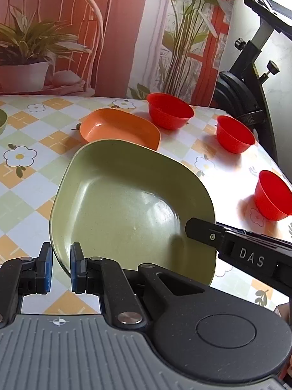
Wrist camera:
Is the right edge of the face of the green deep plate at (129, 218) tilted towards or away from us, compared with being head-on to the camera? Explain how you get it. Normal (right, down, forward): (0.46, -0.49, -0.74)
Result: Away.
